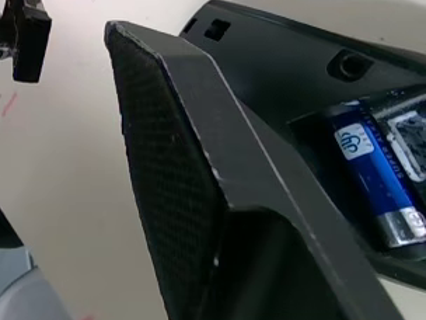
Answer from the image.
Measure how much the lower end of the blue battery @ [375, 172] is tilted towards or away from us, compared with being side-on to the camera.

6 degrees towards

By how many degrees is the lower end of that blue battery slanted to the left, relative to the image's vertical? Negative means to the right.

-24

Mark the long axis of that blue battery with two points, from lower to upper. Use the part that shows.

[409, 246] and [345, 106]

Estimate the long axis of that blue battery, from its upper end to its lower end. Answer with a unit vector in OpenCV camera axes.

[0.24, 0.95, -0.18]

